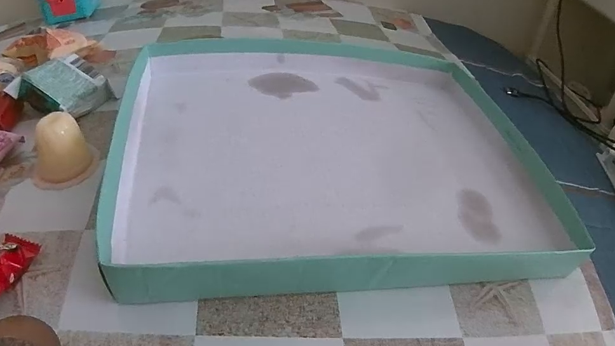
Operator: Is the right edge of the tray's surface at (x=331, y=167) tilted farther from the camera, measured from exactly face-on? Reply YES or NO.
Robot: YES
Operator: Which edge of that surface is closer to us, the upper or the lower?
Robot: lower
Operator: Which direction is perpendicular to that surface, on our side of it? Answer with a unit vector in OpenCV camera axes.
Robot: x=0.15, y=-0.75, z=-0.65
